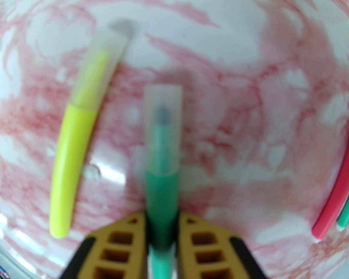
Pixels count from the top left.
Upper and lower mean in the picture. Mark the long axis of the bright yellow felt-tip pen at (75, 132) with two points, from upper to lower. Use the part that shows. (113, 30) and (59, 238)
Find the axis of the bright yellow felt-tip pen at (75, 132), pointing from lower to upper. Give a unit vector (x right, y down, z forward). x=0.39, y=-0.90, z=-0.19
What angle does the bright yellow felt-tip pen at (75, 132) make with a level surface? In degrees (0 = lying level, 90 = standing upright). 4°
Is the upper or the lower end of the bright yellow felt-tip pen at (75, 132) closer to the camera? upper
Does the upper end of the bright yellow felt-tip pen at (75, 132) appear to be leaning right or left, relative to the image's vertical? right
